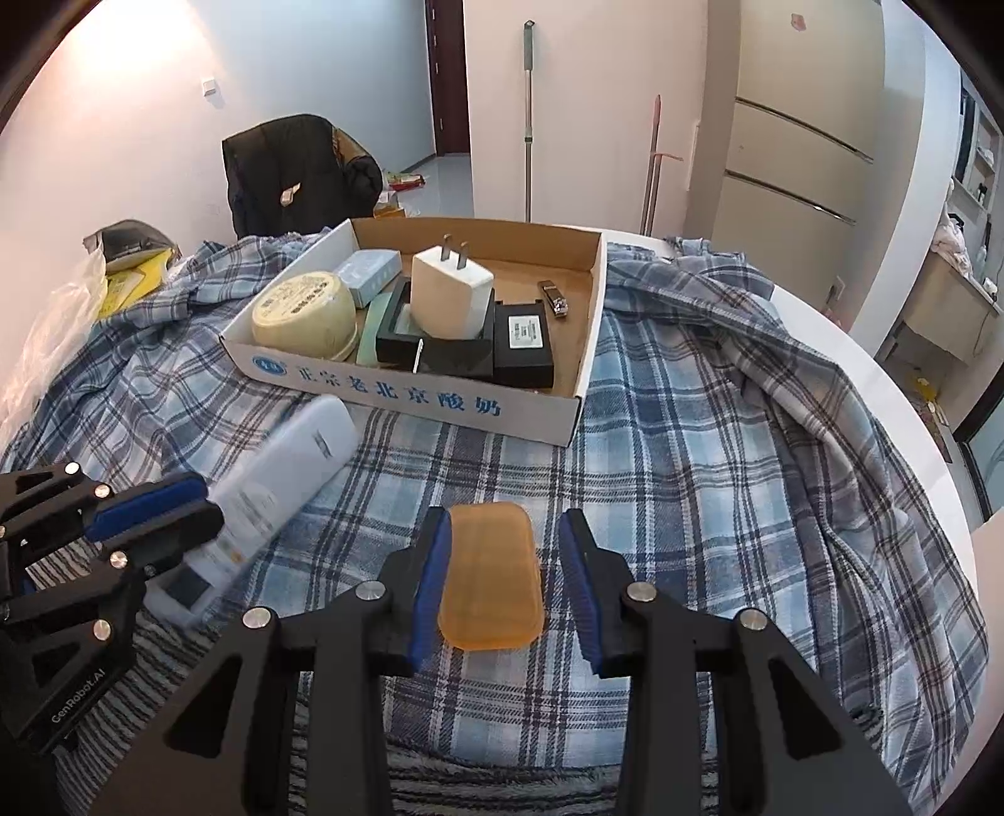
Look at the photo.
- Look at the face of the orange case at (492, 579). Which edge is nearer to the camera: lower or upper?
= the lower edge
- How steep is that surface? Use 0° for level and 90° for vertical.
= 3 degrees
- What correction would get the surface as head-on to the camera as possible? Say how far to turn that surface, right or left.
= turn it 5 degrees right
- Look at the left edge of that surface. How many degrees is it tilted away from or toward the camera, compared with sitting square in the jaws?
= 4 degrees away from the camera
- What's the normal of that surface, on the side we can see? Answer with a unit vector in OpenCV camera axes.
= x=-0.06, y=-0.63, z=-0.77
